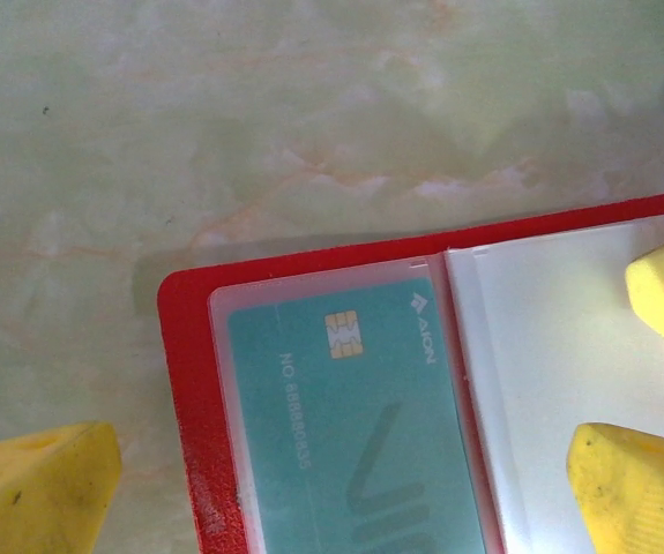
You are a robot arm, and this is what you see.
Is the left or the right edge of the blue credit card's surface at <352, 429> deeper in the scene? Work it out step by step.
Normal (right, down, forward): x=0.19, y=-0.12, z=-0.97
Result: right
